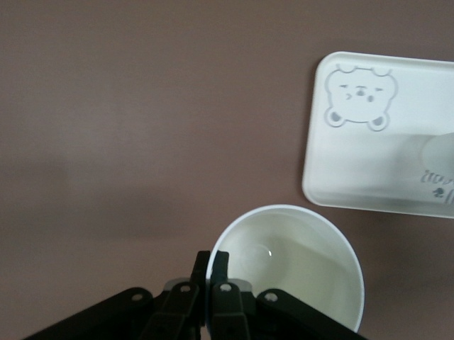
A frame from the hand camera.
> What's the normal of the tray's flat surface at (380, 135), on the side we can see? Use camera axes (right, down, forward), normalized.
(-0.02, 0.10, -0.99)
